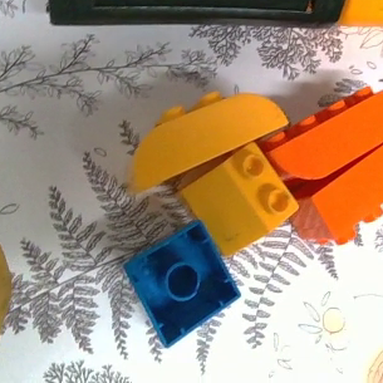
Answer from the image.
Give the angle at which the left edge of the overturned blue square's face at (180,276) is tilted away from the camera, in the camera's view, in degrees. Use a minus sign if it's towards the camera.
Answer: -12
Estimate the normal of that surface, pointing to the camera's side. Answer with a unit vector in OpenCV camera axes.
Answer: [0.23, -0.18, -0.96]
